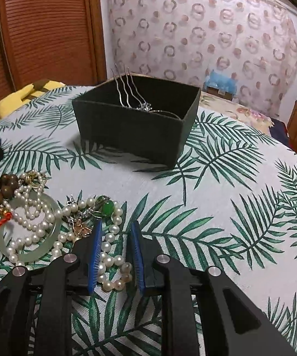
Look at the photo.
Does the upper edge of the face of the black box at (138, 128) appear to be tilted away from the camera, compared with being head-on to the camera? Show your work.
Normal (right, down, forward): [-0.41, 0.67, -0.61]
Result: No.
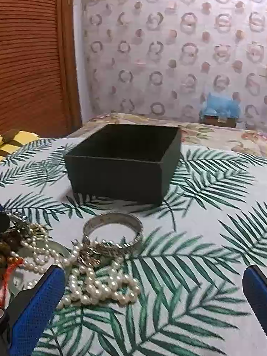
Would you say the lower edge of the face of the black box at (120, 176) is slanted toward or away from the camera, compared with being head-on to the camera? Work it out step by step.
Normal (right, down, forward): [-0.34, 0.52, -0.78]
Result: Away from the camera.
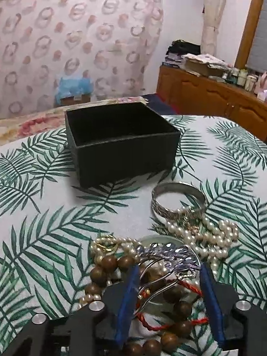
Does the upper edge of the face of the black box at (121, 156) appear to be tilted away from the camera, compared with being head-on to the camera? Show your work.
Normal (right, down, forward): [0.39, 0.61, -0.69]
Result: No.
